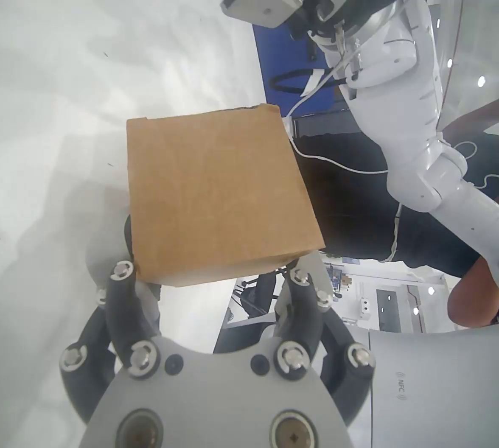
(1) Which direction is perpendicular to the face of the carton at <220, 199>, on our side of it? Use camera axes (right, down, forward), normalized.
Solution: [0.13, -0.30, -0.94]
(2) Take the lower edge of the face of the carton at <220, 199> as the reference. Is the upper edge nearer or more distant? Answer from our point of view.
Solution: More distant
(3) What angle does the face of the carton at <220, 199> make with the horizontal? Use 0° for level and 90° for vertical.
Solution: 64°
